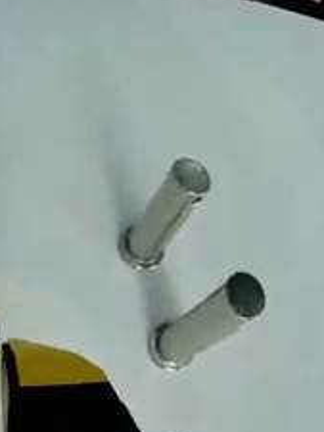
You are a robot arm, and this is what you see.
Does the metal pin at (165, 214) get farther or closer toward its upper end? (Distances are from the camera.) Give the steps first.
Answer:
Ends: upper (198, 163); lower (130, 264)
Axis, lower to upper (right, down, forward): x=0.40, y=-0.57, z=-0.71
Result: Closer.
